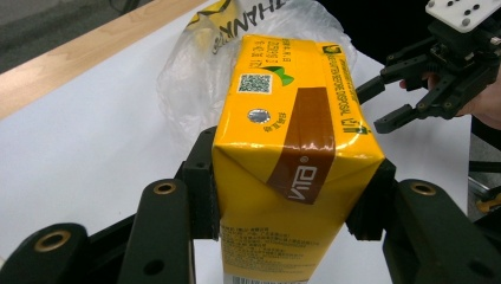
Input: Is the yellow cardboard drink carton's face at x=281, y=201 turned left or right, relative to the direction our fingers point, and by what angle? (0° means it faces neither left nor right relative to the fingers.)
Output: 3 deg left
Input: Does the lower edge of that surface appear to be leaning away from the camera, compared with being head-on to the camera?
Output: yes
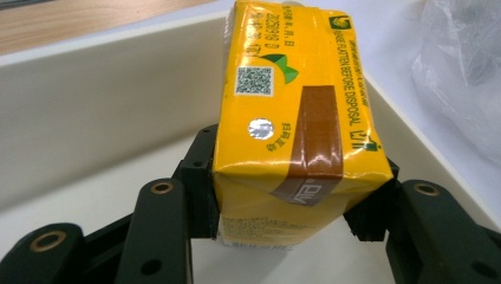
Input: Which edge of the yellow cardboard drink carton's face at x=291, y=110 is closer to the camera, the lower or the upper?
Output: the lower edge
